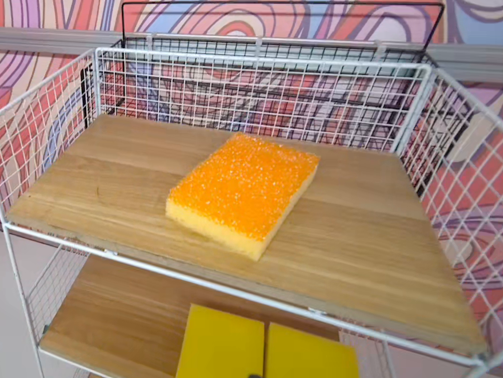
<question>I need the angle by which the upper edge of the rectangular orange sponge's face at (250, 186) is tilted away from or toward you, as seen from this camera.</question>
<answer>away from me by 56°</answer>
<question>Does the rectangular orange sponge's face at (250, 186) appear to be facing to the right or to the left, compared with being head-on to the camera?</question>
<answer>to the right</answer>
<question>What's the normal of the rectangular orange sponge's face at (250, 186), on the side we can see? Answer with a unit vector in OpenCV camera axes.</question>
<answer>(0.20, -0.81, -0.55)</answer>
